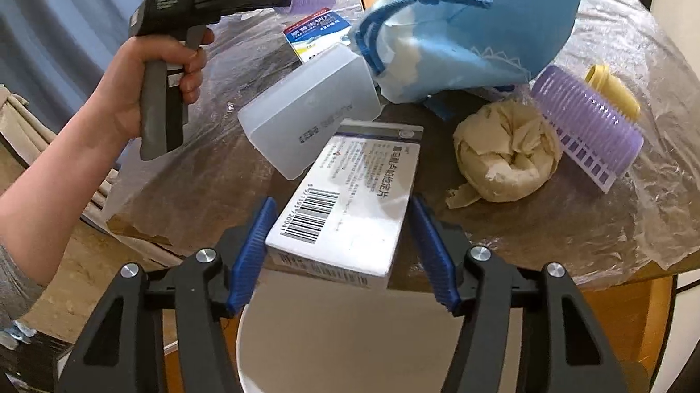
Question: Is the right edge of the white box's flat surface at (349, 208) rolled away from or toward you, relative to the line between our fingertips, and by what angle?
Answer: 4° toward

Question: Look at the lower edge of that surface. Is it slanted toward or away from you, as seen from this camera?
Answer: toward

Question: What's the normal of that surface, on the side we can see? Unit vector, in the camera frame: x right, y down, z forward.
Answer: x=-0.06, y=-0.55, z=-0.83

